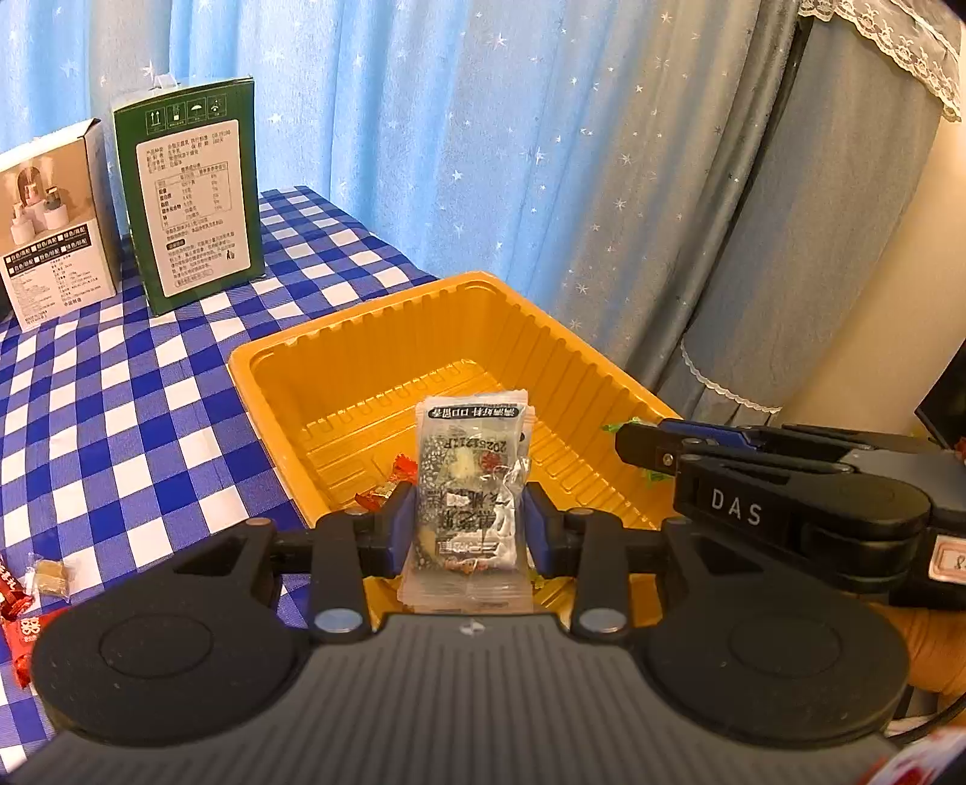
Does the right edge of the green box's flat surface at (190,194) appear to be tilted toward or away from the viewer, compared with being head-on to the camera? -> away from the viewer
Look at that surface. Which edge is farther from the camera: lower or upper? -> the lower edge
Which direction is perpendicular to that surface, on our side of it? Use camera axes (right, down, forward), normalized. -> (0.68, 0.58, -0.45)
